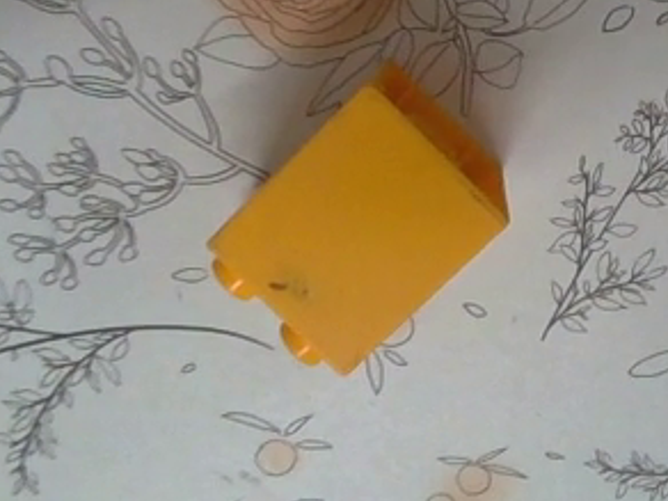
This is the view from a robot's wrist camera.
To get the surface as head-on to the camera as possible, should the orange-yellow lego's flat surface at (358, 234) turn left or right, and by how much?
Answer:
turn it right by 8°
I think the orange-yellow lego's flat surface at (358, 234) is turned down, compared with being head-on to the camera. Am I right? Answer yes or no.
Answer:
yes
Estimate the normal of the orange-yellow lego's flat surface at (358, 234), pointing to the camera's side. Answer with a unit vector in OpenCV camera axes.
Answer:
x=-0.15, y=0.33, z=-0.93
